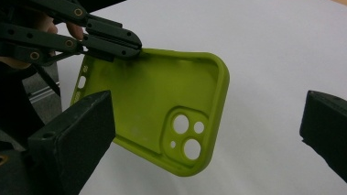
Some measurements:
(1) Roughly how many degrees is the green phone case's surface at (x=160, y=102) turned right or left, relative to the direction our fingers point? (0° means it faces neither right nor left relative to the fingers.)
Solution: 35° left.
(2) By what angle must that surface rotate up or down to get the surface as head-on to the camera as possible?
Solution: Turn it 8° down.
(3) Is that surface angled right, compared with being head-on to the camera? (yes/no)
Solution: No.
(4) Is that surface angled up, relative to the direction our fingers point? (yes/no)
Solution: Yes.
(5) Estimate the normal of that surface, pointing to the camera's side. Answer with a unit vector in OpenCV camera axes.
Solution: [-0.58, -0.12, -0.81]
